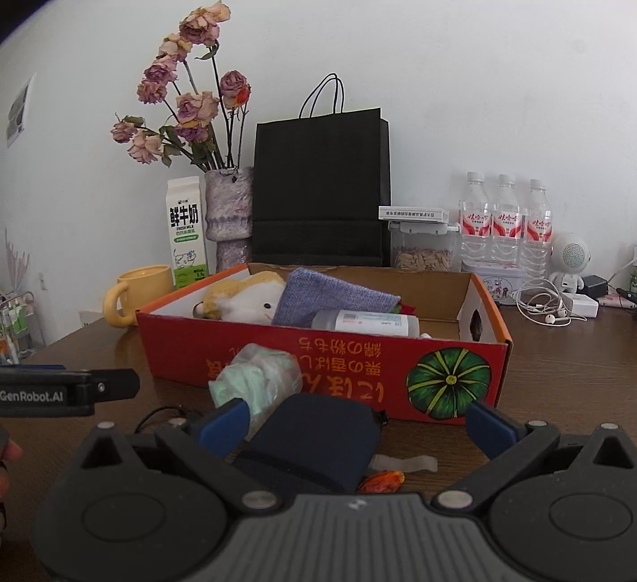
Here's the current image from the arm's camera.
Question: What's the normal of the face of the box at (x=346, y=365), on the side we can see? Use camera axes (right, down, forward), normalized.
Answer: [-0.32, 0.30, -0.90]

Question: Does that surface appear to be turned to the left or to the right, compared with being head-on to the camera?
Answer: left

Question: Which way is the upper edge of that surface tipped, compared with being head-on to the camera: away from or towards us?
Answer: towards

